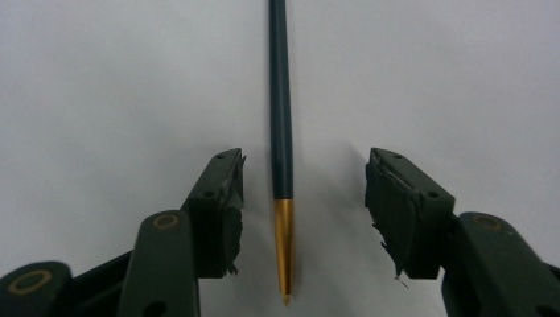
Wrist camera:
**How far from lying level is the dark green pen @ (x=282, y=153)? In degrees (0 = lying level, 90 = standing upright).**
1 degree

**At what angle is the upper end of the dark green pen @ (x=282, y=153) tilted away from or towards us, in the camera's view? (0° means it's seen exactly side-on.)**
away by 2 degrees

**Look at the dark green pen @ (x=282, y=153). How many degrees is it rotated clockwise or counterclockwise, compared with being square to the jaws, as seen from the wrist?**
CCW by 2 degrees

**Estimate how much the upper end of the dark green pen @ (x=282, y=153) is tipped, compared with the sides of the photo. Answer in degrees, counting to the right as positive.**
-2

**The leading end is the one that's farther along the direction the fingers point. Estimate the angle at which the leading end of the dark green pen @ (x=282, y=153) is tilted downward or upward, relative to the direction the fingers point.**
up by 71 degrees

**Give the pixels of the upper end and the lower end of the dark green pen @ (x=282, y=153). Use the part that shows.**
(x=277, y=0) and (x=286, y=304)

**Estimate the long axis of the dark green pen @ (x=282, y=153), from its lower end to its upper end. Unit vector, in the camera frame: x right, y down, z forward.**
(-0.03, -1.00, 0.01)

